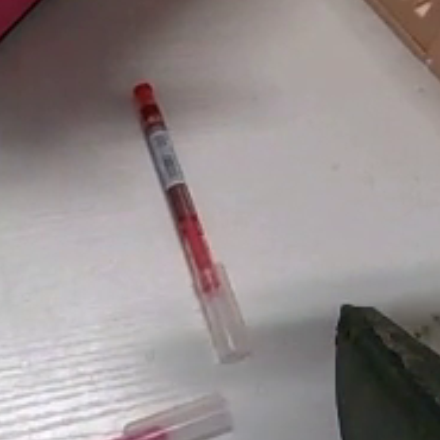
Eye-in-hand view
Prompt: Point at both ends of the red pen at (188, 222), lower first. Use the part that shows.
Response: (238, 360) and (137, 84)

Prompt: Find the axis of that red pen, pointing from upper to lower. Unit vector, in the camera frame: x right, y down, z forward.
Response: x=0.33, y=0.88, z=-0.35

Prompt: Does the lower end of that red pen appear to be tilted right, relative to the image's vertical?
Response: yes

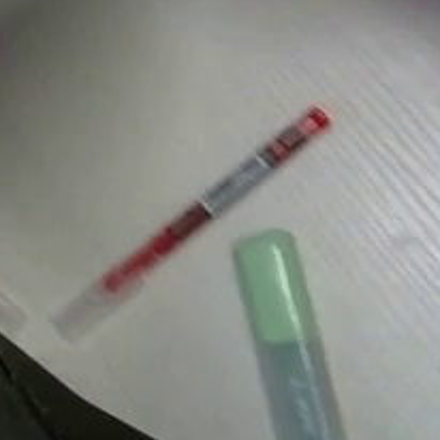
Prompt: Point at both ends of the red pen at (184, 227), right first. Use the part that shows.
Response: (323, 112) and (59, 331)

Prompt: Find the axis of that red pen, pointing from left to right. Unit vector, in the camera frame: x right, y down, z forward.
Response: x=0.75, y=-0.66, z=-0.08

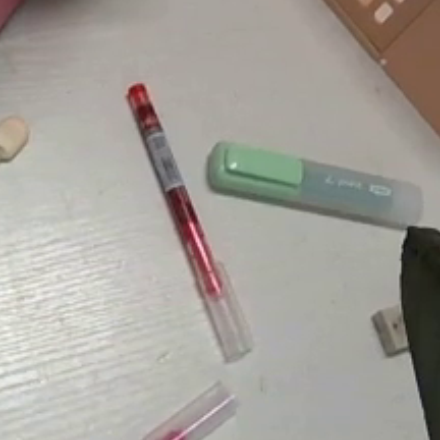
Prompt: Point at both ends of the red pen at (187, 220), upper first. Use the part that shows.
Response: (133, 86) and (241, 357)

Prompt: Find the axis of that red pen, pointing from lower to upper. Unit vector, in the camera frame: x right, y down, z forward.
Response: x=-0.37, y=-0.91, z=0.18

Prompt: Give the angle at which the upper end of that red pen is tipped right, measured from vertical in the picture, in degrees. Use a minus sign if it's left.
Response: -22

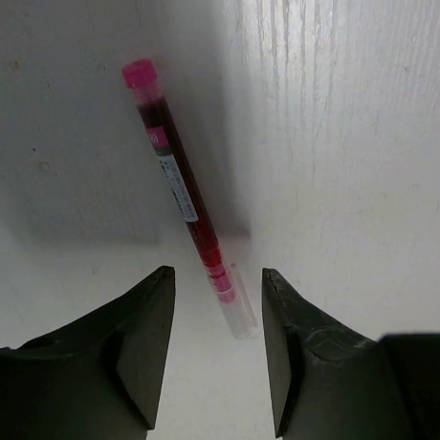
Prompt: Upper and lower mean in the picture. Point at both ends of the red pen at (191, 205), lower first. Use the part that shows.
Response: (243, 337) and (135, 61)

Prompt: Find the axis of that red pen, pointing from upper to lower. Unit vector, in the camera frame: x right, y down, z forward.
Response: x=0.25, y=0.74, z=0.63

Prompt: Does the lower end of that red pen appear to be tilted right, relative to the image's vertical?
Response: yes

